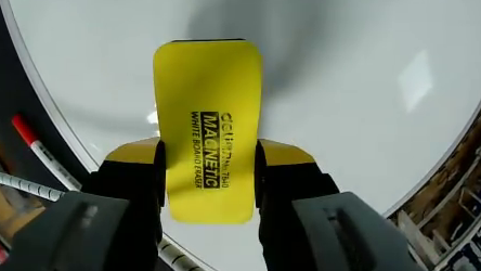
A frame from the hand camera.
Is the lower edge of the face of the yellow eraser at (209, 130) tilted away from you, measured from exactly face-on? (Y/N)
Y

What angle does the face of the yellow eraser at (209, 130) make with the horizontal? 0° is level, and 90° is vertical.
1°

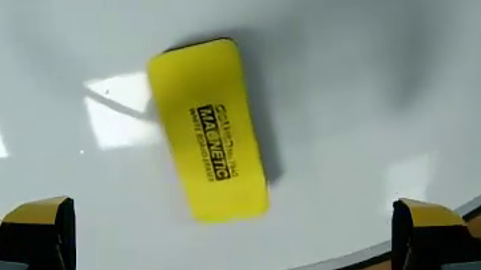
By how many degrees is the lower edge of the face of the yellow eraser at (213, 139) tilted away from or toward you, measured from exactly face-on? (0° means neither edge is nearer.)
22° away from me

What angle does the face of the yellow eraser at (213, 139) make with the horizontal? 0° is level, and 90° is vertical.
2°

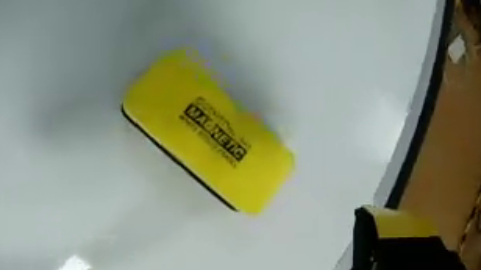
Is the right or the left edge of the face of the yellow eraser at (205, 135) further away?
the right edge

